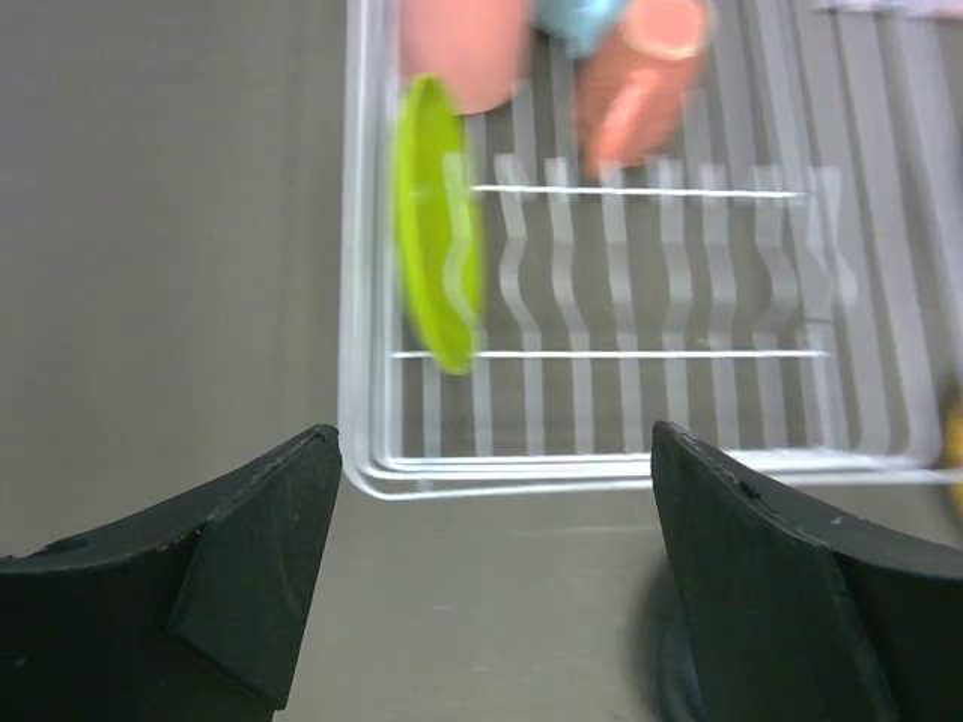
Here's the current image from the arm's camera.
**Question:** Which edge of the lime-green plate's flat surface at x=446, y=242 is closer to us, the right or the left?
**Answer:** Left.

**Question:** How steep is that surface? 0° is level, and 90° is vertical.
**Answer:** 70 degrees.

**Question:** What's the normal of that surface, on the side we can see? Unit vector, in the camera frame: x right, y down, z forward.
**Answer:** [0.97, -0.06, -0.23]

